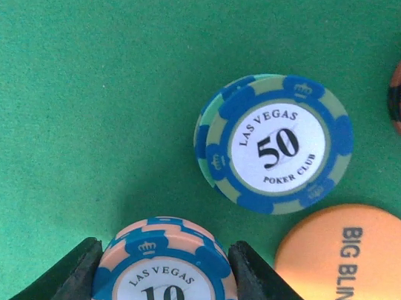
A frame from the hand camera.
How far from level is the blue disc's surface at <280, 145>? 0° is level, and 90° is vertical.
1°
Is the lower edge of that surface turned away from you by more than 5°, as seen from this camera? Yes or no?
yes
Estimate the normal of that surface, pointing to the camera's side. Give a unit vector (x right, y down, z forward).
(0.04, 0.24, -0.97)
